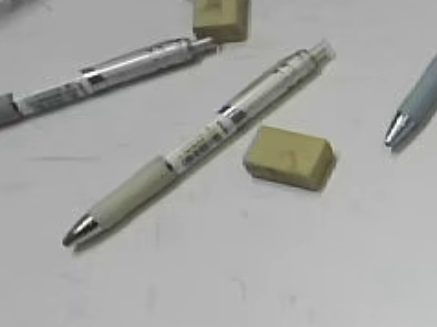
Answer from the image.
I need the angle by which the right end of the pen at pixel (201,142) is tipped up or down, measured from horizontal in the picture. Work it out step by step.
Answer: Ends: right (328,44); left (66,246)
Result: Up by 38°
